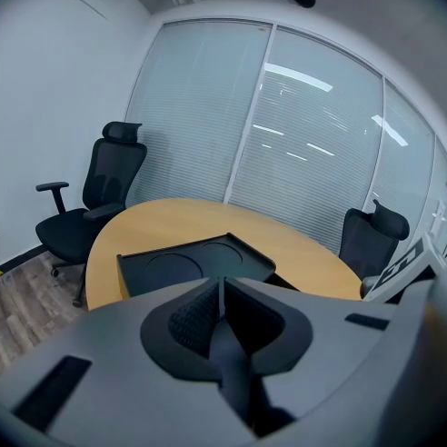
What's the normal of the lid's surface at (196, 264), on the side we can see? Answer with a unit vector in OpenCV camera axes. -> [0.30, -0.88, -0.38]
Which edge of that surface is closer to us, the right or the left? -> the left edge
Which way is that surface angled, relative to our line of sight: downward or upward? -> upward
